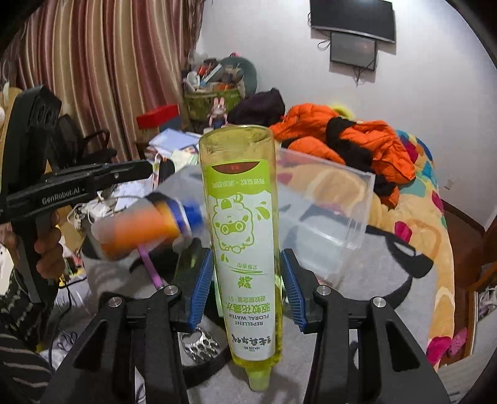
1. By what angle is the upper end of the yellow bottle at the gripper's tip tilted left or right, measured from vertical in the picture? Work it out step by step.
Ends: upper column 233, row 126; lower column 261, row 390
Result: Left by 6°.
